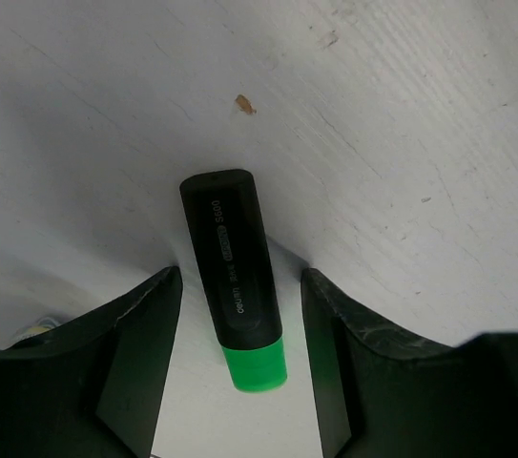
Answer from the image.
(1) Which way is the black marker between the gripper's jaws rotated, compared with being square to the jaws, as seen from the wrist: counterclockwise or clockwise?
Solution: Counterclockwise
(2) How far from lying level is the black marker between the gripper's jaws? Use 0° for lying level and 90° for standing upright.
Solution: 7 degrees
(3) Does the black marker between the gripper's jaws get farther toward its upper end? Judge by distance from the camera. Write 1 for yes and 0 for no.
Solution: 0
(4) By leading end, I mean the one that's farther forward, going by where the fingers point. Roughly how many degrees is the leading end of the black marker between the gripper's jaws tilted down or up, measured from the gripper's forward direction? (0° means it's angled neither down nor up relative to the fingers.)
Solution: Up by 68 degrees
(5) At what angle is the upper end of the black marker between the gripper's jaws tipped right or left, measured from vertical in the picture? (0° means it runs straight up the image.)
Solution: Left by 14 degrees
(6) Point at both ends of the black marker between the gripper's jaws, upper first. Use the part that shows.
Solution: x=210, y=172 and x=264, y=390
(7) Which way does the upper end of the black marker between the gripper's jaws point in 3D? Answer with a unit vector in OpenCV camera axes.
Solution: (-0.17, -0.87, -0.46)
